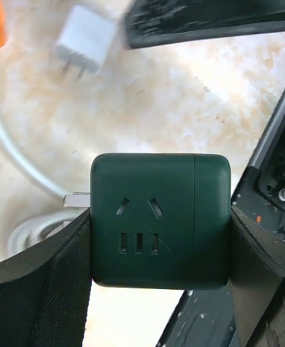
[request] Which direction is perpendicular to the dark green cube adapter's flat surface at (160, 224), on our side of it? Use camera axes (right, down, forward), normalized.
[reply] [-0.06, -0.03, -1.00]
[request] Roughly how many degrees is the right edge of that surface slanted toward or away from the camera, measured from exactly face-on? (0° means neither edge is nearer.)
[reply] 0 deg.
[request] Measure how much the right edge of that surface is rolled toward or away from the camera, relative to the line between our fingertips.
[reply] 0 deg.
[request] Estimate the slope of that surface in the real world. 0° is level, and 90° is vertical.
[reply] 24 deg.
